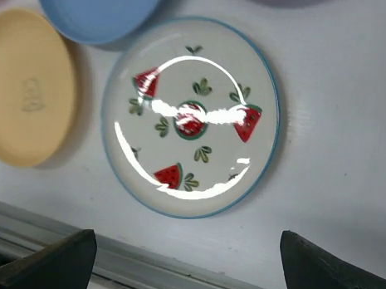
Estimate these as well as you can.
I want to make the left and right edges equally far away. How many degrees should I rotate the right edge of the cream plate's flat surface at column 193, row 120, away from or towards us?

Turn it away from us by 24°

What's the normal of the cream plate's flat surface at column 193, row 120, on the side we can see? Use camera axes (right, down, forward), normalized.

(-0.41, -0.01, -0.91)

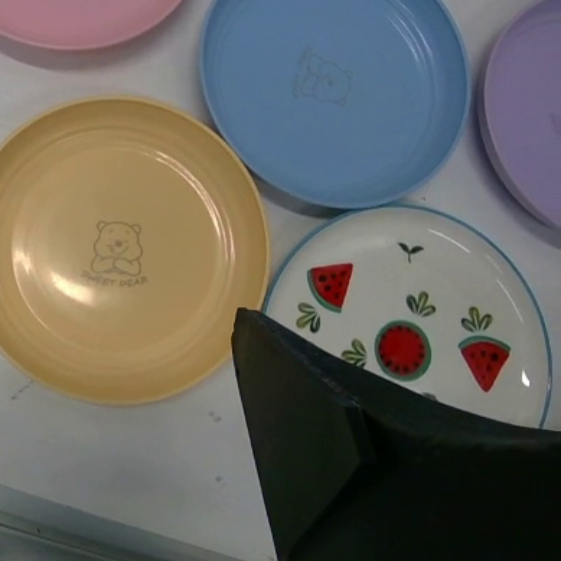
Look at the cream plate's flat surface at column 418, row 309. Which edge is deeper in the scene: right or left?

The right edge

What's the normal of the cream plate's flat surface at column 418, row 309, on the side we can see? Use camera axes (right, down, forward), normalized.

(0.39, -0.09, -0.92)

